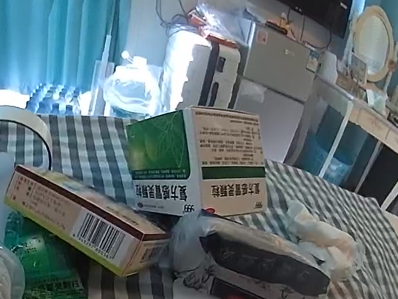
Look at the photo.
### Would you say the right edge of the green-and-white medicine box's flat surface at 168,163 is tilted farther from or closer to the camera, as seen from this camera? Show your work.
Normal (right, down, forward): [-0.56, -0.04, -0.83]
Result: Closer

